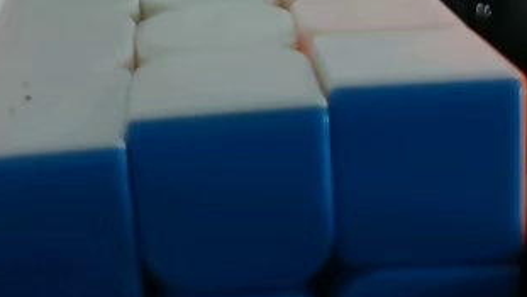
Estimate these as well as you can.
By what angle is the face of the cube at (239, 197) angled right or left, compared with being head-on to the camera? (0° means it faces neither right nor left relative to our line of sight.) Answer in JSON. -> {"direction": "right", "degrees": 4}
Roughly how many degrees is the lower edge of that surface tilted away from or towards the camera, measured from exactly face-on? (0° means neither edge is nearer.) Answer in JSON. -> {"direction": "away", "degrees": 26}
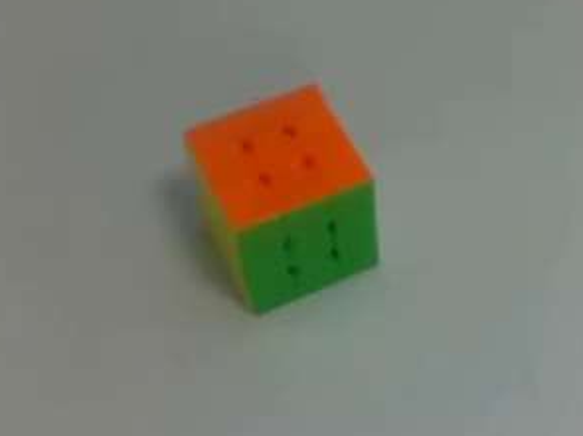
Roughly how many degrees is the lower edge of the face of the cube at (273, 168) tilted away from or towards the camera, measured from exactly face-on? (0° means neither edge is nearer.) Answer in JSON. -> {"direction": "towards", "degrees": 43}
